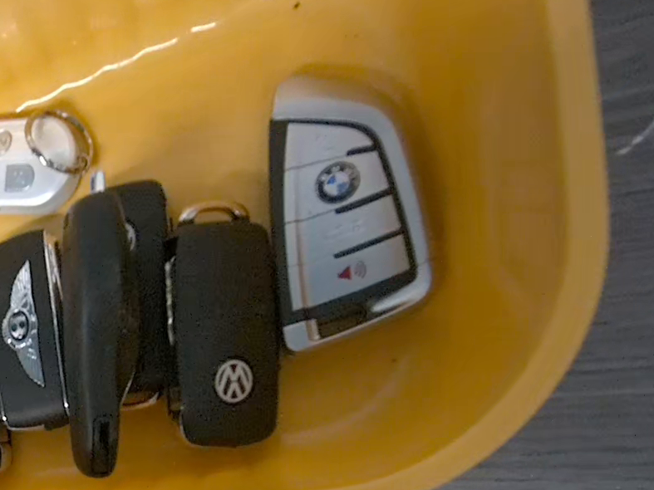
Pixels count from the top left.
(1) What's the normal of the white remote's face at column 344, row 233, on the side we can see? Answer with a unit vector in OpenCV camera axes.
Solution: (0.03, -0.32, -0.95)
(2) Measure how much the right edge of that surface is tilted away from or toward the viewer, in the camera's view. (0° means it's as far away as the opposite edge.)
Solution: 3° away from the viewer
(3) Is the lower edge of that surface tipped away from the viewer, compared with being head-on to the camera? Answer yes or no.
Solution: no
